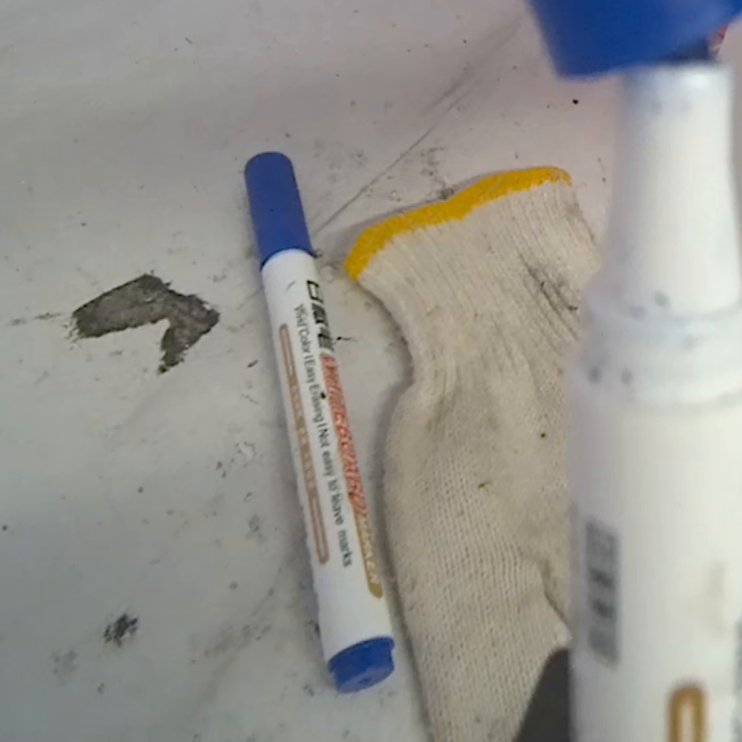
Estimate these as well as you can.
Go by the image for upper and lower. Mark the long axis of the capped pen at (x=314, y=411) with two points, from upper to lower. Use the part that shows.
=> (x=267, y=153) and (x=365, y=688)
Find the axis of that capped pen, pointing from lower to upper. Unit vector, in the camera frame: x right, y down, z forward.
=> [-0.22, -0.84, 0.50]
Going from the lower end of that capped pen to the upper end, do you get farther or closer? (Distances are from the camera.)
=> farther
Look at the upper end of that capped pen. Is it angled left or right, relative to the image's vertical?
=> left
